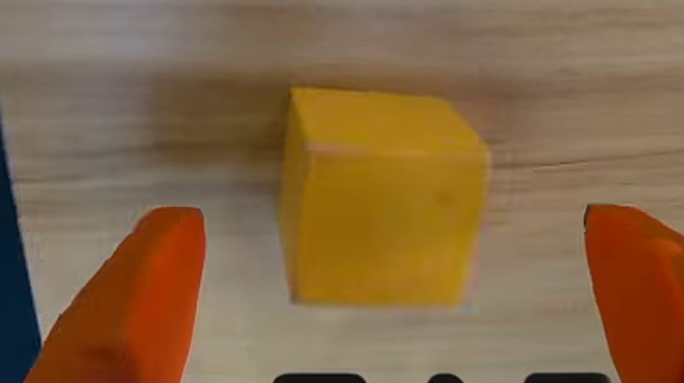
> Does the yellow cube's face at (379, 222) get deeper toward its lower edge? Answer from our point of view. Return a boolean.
true
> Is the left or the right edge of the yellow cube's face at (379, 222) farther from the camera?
right
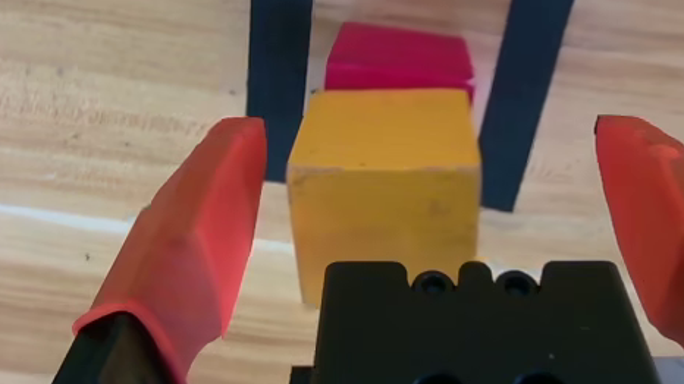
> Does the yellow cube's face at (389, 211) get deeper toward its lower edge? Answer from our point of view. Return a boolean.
true
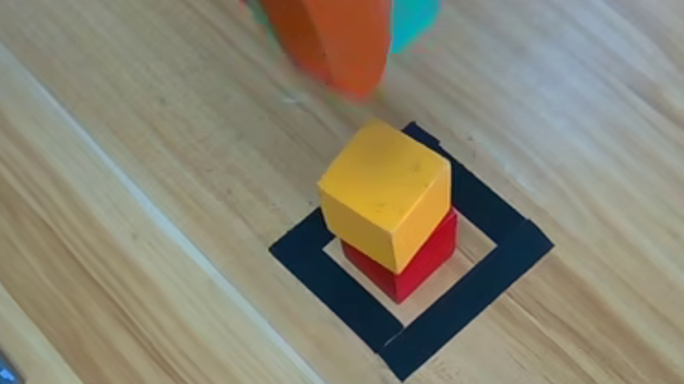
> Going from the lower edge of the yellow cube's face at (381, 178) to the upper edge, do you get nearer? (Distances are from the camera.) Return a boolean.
false
